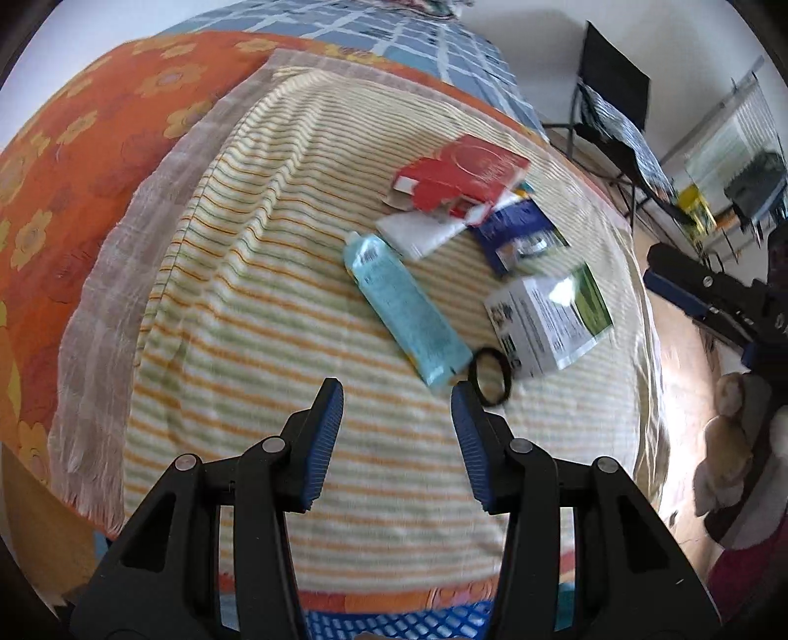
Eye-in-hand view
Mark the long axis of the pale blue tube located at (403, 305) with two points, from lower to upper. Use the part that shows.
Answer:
(454, 377) and (352, 233)
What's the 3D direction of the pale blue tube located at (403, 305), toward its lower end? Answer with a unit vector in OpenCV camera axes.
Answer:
x=0.58, y=0.81, z=0.04
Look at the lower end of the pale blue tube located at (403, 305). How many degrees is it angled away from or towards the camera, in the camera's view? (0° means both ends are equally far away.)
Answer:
1° away from the camera
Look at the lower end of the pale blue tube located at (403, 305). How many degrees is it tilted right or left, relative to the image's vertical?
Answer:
35° right
